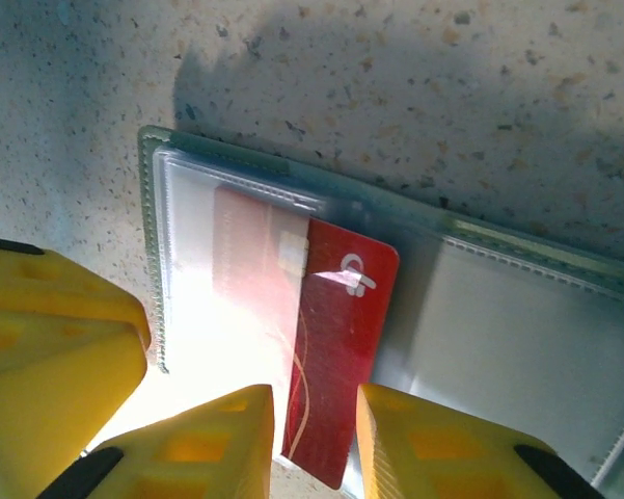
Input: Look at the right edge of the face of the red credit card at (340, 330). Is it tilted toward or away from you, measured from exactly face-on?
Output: Toward.
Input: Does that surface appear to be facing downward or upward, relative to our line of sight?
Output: Down.
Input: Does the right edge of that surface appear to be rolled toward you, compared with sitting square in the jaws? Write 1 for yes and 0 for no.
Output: 1
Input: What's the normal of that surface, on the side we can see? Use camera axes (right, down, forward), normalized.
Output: [-0.59, 0.27, -0.76]
